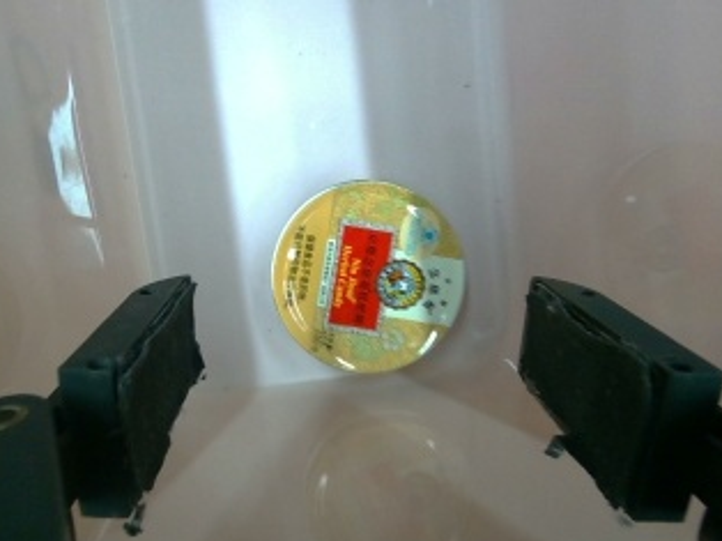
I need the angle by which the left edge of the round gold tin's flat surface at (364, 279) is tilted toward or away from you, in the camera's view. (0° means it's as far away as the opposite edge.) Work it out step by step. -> Normal (right, down, forward): [0.11, 0.08, -0.99]
Result: Toward by 7°
